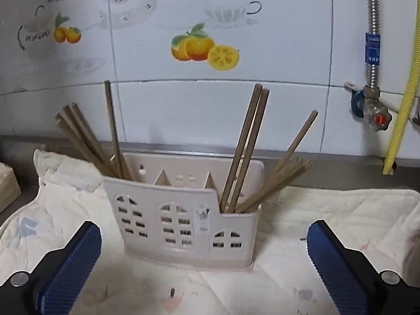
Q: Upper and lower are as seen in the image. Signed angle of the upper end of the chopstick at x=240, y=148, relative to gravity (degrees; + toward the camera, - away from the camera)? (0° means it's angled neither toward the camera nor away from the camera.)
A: 2
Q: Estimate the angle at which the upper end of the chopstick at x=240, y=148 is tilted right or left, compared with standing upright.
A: Right by 14 degrees.
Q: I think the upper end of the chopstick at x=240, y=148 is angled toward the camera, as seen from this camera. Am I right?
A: Yep.
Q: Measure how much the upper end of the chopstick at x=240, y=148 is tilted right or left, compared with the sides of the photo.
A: Right by 17 degrees.
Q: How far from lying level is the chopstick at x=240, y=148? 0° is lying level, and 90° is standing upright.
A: 76 degrees.
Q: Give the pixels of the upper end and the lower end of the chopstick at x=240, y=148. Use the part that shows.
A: x=259, y=83 and x=219, y=212
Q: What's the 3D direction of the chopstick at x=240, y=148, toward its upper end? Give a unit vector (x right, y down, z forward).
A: [0.21, -0.83, -0.52]
